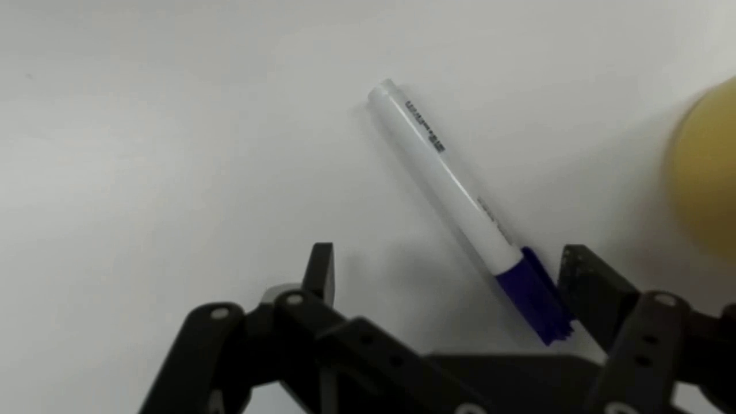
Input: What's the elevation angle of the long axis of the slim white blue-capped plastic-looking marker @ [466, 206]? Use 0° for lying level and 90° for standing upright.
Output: 8 degrees
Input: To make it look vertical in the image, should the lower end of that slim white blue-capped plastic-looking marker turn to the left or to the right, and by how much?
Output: turn it left by 37 degrees
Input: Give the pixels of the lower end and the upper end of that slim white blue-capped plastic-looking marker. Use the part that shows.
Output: [565, 338] and [376, 86]
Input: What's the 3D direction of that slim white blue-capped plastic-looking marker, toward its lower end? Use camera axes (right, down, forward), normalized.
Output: x=0.57, y=0.81, z=-0.15
